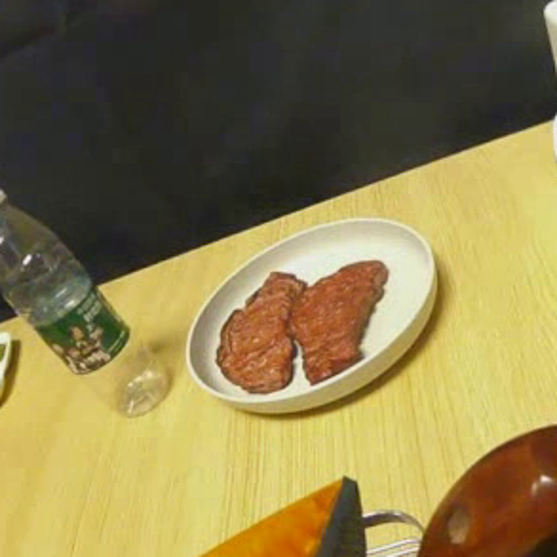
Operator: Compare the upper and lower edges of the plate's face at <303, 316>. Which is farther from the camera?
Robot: Upper.
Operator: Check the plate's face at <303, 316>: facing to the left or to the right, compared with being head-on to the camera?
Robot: Left.
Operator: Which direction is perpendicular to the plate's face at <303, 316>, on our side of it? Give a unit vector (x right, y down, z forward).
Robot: [-0.43, -0.71, -0.56]
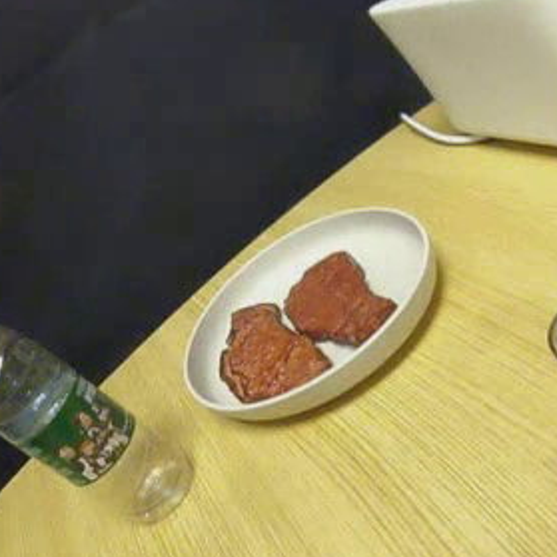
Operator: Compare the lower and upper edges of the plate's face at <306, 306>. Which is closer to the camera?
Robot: Lower.
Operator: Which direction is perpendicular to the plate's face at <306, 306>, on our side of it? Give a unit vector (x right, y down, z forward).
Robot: [-0.59, -0.67, -0.46]
